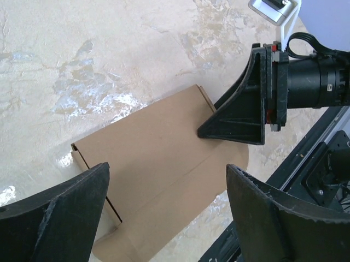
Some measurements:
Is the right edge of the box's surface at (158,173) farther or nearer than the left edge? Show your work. Normal (right, down, forward): [0.39, -0.23, -0.89]
Result: Farther.
